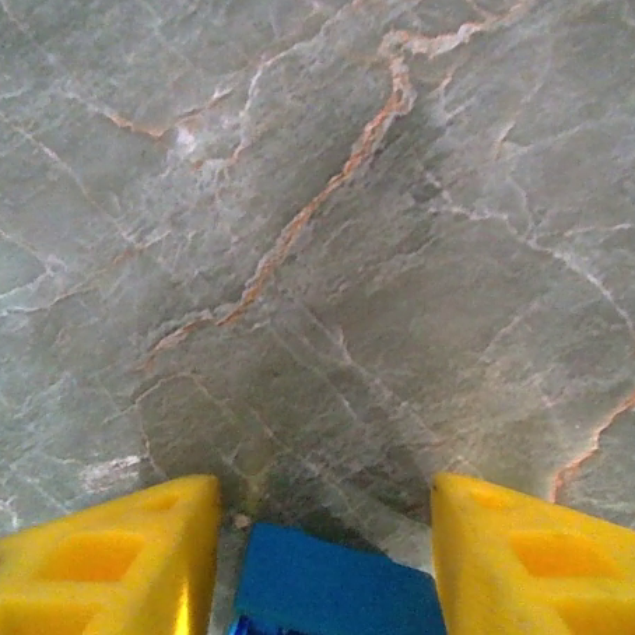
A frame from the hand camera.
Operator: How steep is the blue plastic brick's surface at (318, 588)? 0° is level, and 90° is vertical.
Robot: 76°
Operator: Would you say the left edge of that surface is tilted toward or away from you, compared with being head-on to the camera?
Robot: Toward me
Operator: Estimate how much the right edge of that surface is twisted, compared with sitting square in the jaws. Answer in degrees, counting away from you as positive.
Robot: 10
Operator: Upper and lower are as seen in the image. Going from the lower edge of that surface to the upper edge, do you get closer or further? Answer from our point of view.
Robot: Further
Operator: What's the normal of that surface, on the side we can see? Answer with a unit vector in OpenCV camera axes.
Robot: x=0.17, y=-0.87, z=-0.46
